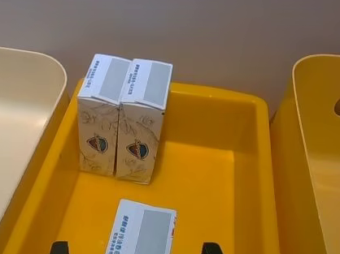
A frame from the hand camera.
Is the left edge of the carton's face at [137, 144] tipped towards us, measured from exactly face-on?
no

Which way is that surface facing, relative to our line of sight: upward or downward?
downward

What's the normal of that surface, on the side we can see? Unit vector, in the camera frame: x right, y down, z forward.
x=-0.13, y=0.67, z=-0.73

